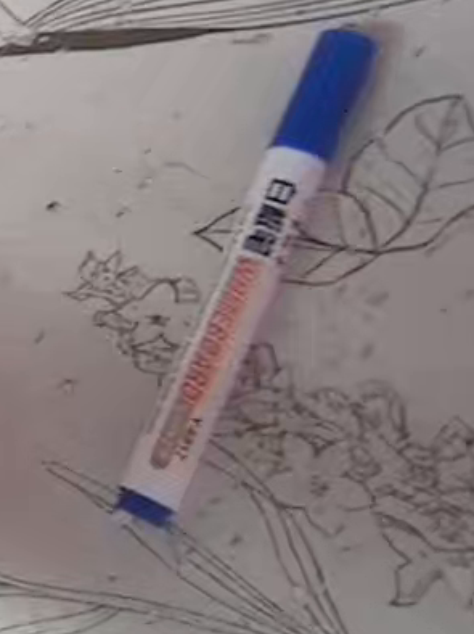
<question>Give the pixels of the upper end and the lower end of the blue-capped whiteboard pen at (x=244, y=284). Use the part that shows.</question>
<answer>(x=355, y=30) and (x=140, y=521)</answer>
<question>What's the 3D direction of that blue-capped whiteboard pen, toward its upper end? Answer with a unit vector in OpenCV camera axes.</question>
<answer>x=0.37, y=-0.91, z=0.20</answer>
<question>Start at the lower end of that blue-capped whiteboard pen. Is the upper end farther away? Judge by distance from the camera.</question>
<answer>Yes</answer>
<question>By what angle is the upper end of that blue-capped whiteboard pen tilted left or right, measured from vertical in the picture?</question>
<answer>Right by 24°</answer>
